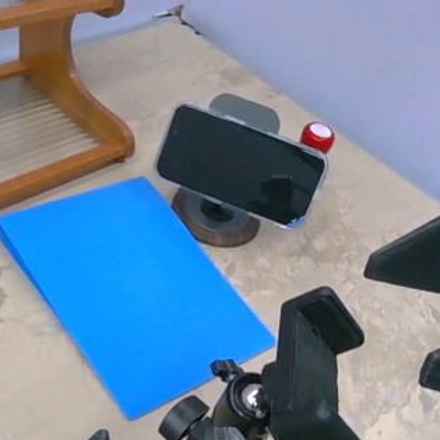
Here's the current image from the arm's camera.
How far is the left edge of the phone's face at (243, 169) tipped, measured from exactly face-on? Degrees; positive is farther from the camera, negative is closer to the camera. 3
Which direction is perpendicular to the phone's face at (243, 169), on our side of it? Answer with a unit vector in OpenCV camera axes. [-0.09, 0.11, -0.99]
